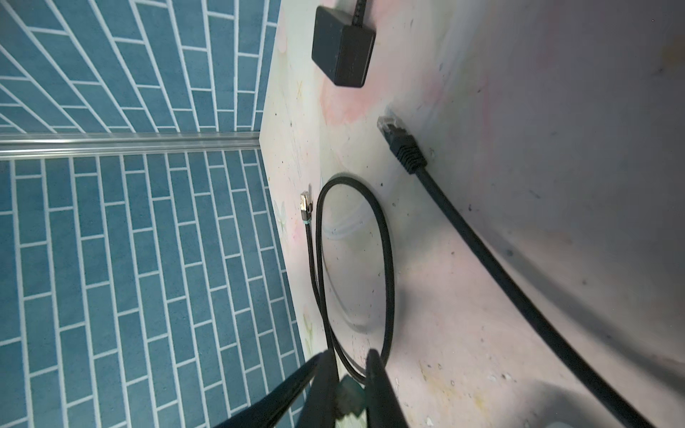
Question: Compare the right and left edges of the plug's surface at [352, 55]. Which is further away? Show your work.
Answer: Normal (right, down, forward): [0.37, 0.69, -0.62]
Result: Right.

